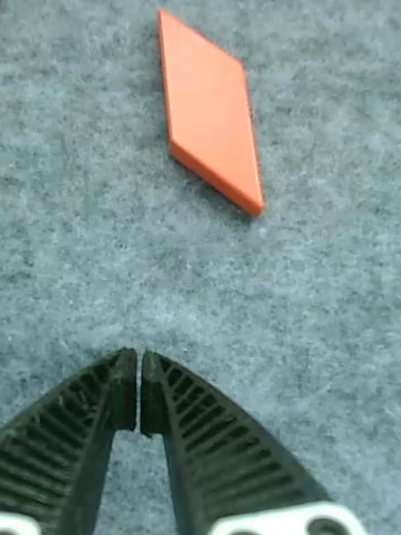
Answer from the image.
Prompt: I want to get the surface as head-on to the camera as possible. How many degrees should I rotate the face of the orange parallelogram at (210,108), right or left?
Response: Turn it 5° left

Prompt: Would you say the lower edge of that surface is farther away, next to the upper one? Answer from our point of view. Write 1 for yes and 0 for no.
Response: 0

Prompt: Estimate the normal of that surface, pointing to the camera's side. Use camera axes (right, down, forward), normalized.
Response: [0.06, -0.26, -0.96]

